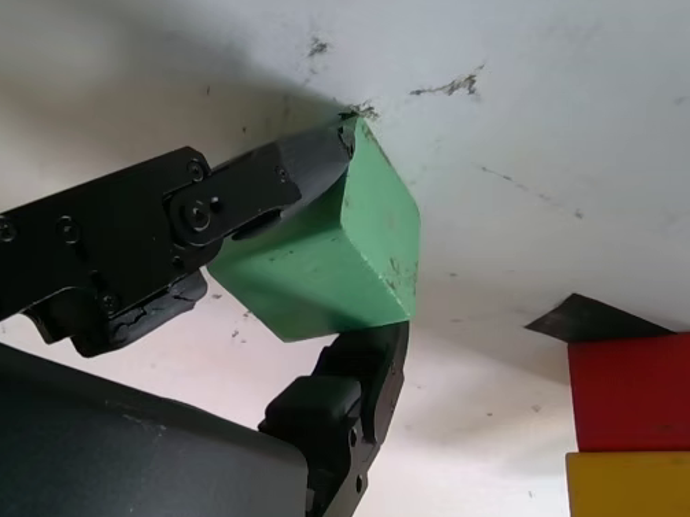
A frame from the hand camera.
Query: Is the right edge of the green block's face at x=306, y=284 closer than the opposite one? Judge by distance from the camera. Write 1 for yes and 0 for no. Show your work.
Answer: Normal (right, down, forward): (-0.15, 0.72, -0.68)
Result: 1
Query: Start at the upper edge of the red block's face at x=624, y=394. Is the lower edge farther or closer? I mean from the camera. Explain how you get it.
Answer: Normal (right, down, forward): (-0.42, -0.65, -0.64)
Result: Closer
